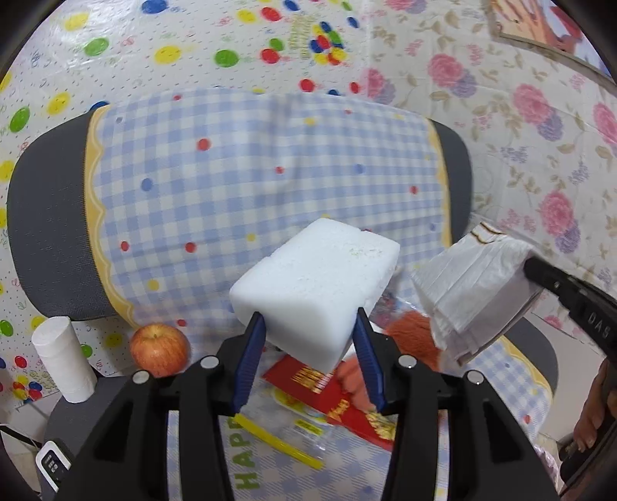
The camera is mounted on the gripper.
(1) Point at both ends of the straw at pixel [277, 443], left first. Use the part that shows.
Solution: [234, 415] and [322, 467]
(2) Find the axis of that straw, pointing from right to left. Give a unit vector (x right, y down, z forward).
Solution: [-0.86, -0.29, 0.41]
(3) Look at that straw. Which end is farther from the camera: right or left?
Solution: The left end.
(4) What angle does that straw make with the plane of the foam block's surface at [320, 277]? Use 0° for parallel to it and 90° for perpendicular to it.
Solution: 4 degrees.
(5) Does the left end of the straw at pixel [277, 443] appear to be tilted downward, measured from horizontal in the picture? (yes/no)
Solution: No.
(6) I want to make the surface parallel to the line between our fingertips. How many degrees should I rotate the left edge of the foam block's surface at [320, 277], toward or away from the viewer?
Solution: Turn it away from the viewer by 2 degrees.
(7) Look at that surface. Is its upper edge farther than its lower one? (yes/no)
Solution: Yes.
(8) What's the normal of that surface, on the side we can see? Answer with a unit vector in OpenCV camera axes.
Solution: [0.05, -0.80, -0.60]
